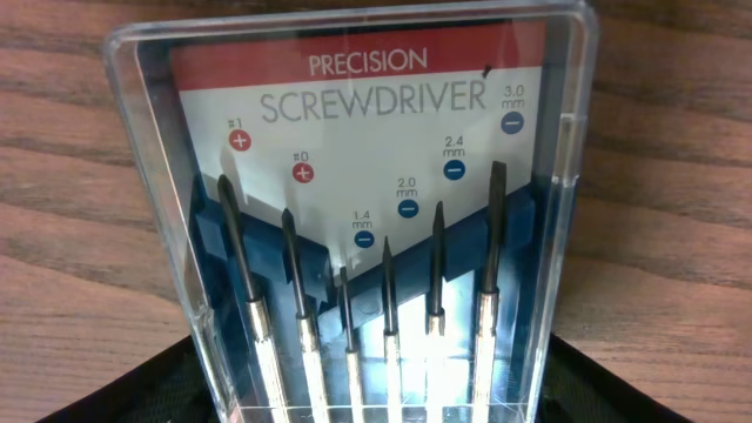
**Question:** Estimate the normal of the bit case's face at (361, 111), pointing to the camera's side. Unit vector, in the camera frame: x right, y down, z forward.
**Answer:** x=-0.03, y=0.33, z=-0.94

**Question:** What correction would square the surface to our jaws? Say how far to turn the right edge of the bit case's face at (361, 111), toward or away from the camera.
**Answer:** turn it away from the camera by 1°

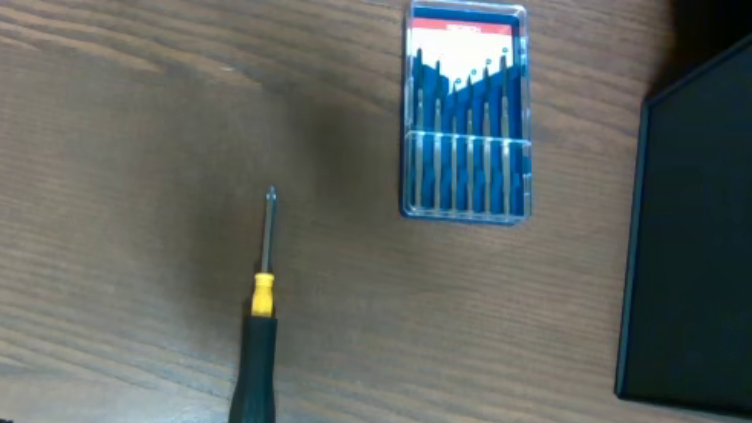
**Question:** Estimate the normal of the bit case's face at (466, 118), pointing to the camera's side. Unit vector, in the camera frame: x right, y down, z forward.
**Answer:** x=0.22, y=-0.32, z=-0.92

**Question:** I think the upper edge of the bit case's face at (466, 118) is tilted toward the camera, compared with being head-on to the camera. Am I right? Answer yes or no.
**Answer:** no

